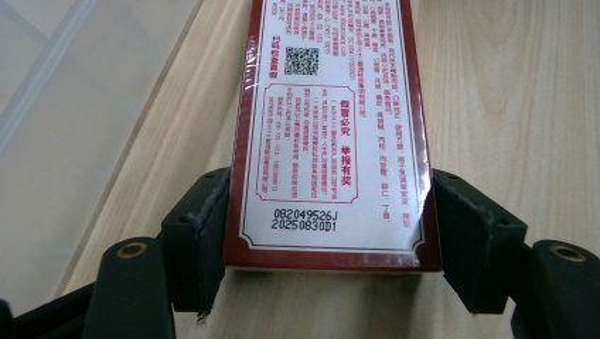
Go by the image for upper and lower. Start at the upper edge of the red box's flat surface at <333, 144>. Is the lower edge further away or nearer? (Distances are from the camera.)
nearer

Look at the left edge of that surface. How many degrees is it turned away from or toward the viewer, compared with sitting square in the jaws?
away by 1 deg

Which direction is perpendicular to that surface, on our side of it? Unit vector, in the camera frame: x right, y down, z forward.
[-0.01, -0.33, -0.94]

